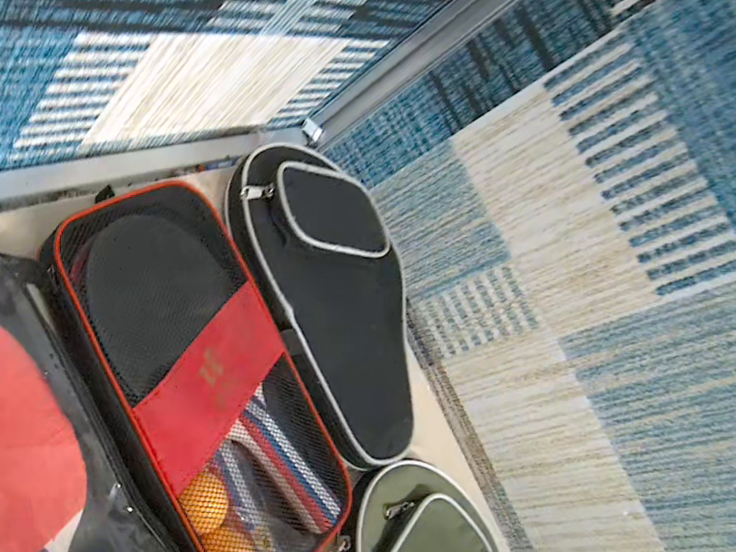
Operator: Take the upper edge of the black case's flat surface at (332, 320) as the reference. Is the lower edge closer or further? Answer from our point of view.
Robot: Closer.
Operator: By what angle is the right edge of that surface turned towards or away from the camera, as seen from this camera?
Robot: 51° away.
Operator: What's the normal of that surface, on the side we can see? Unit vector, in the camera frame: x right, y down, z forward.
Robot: x=0.77, y=-0.36, z=-0.53
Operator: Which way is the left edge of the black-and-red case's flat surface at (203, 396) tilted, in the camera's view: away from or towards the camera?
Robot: Towards.
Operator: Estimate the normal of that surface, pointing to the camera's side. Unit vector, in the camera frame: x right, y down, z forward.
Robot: x=0.77, y=-0.41, z=-0.49
